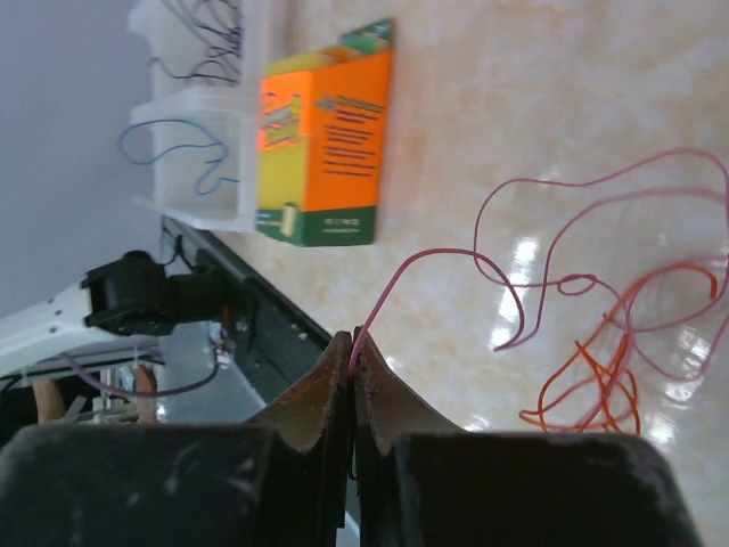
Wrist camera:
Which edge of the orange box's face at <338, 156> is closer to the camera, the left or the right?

the left edge

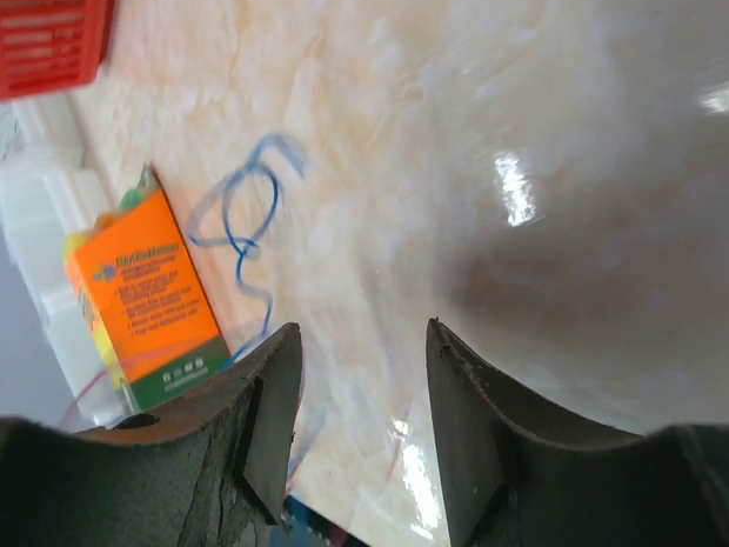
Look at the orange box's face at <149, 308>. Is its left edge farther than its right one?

nope

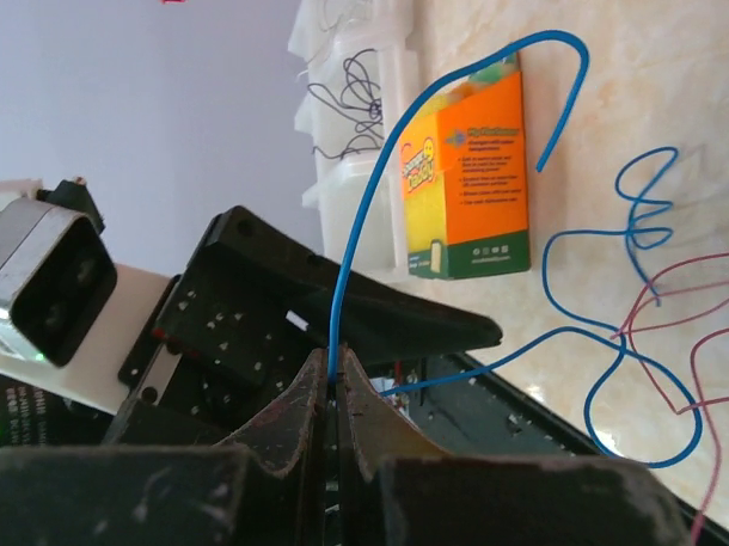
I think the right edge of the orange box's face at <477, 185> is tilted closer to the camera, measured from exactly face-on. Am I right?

nope

